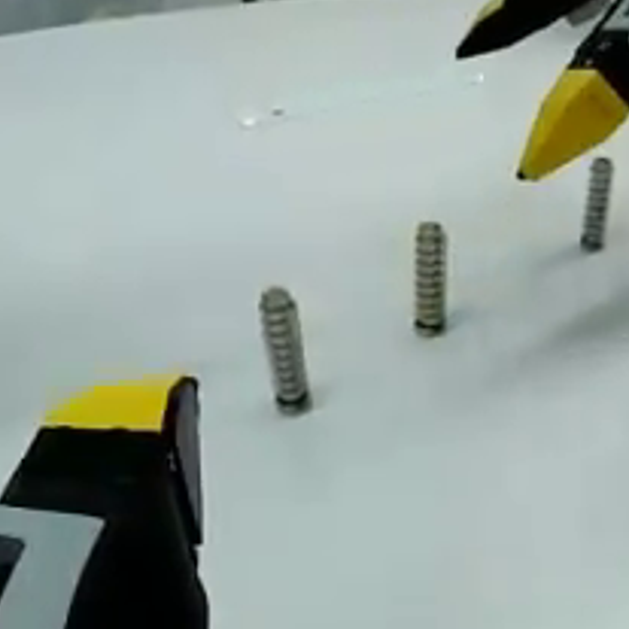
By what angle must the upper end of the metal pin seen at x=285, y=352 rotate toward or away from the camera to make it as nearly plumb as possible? turn it 2° away from the camera
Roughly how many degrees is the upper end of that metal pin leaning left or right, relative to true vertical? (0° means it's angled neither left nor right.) 1° right
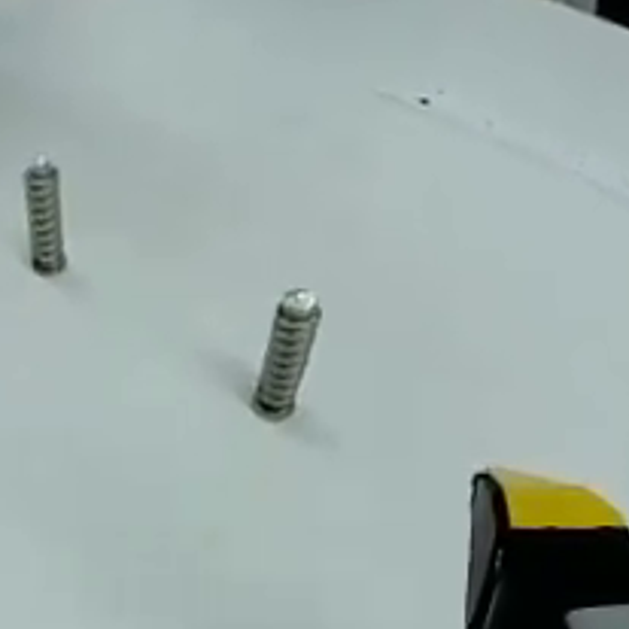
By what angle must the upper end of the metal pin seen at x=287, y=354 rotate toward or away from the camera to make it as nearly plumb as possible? turn it 2° toward the camera
